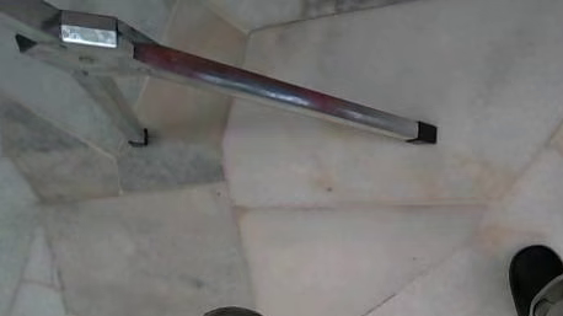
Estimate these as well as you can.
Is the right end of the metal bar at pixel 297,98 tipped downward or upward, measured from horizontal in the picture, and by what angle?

16 deg downward

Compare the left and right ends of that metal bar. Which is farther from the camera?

The right end

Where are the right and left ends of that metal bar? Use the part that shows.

436,137 and 134,53

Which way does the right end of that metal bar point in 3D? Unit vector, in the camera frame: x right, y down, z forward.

[0.83, 0.12, 0.54]

